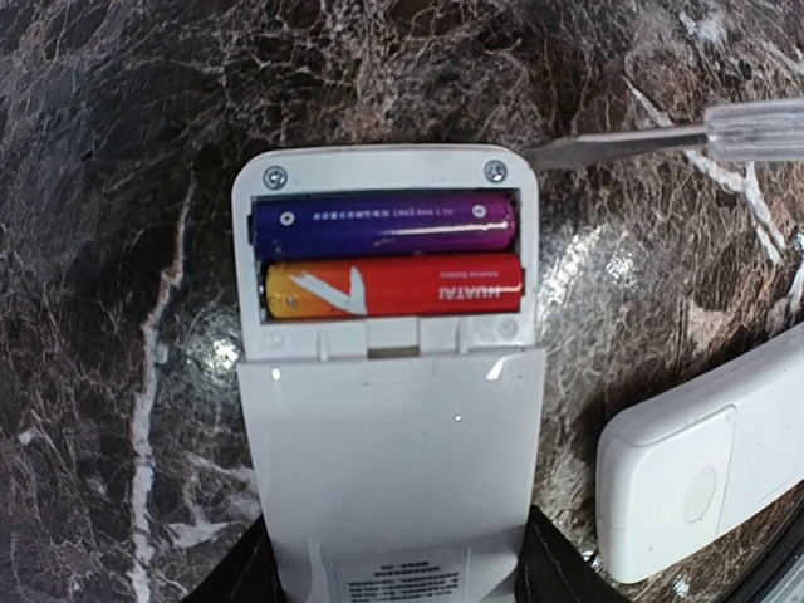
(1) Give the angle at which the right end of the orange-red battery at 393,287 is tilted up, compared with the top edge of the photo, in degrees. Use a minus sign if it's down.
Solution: 3
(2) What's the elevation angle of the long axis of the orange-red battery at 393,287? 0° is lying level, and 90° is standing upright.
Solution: 0 deg
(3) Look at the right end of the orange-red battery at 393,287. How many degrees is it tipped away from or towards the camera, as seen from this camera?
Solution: 4 deg away from the camera
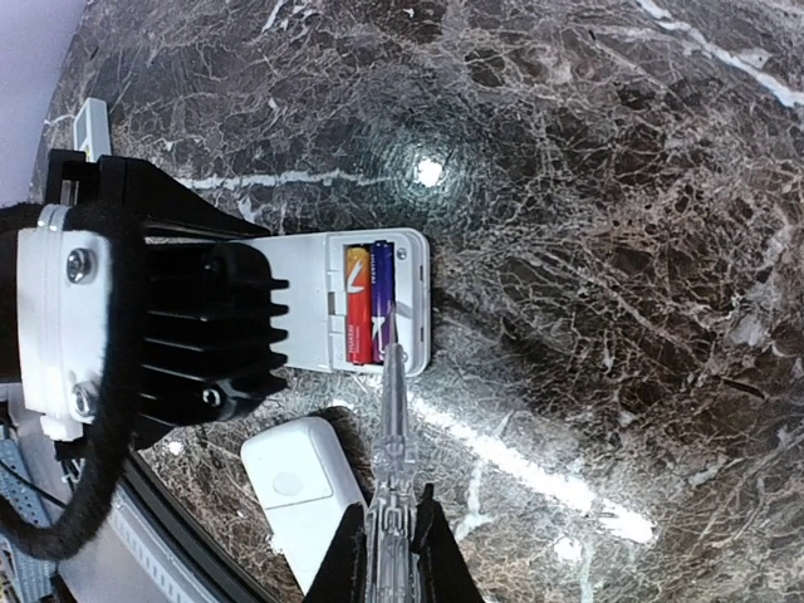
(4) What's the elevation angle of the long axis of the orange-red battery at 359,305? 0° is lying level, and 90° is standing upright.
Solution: 3 deg
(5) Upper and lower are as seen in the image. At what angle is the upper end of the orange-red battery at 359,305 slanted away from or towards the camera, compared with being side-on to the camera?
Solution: 6 deg towards the camera
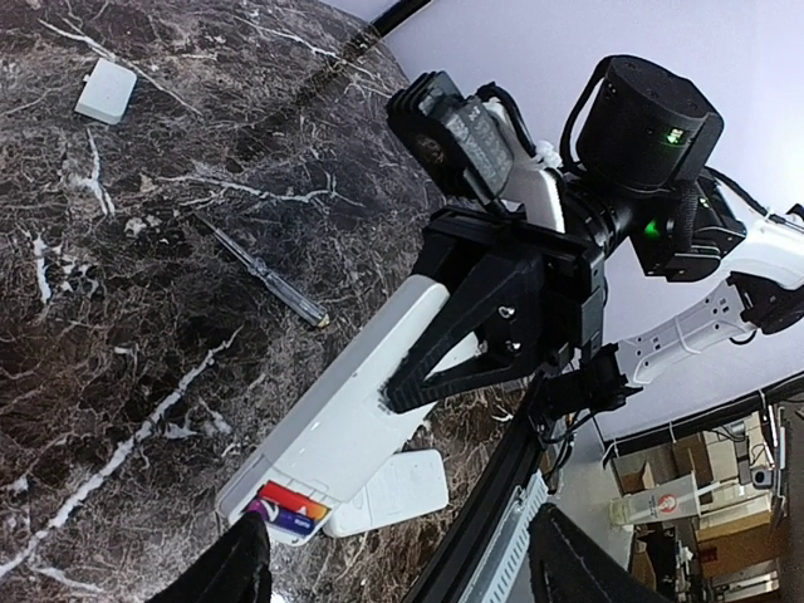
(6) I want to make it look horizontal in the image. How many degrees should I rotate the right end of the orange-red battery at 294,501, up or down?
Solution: Turn it 23 deg up
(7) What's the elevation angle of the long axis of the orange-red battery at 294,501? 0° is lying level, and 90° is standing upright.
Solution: 7 deg
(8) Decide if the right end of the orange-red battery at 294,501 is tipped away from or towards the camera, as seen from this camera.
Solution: Away from the camera
